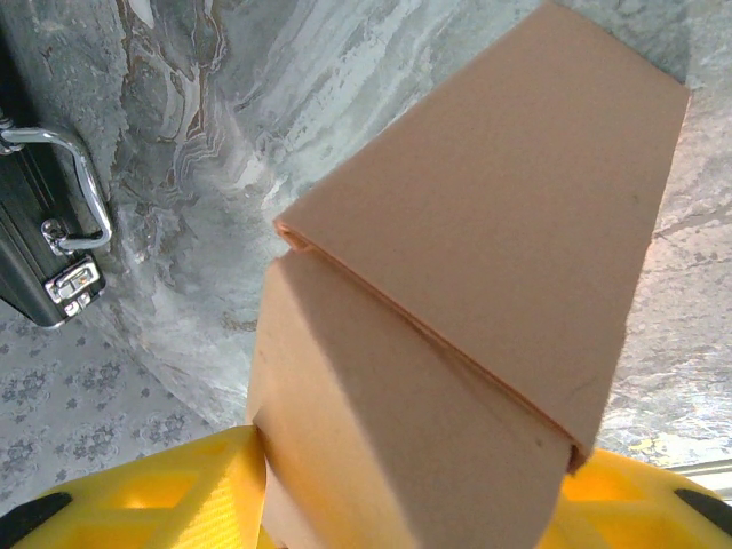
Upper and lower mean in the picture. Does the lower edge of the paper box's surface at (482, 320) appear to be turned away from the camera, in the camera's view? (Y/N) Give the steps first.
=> Normal (right, down, forward): (0.18, -0.42, -0.89)
Result: N
